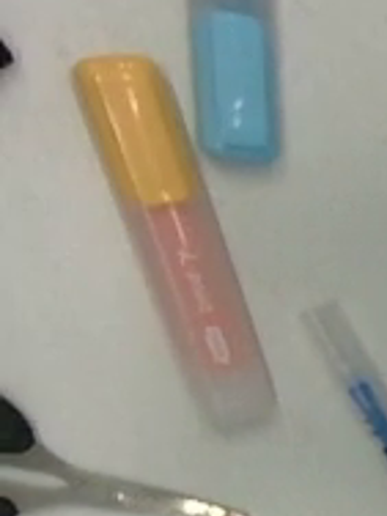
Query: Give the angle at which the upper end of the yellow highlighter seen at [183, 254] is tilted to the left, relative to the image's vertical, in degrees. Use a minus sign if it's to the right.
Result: 20
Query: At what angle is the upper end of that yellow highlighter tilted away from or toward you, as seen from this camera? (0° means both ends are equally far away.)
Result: Toward by 4°.
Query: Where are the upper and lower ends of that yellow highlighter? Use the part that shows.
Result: [111, 57] and [245, 428]
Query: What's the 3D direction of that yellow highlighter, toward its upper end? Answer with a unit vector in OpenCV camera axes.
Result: x=-0.24, y=-0.97, z=-0.07
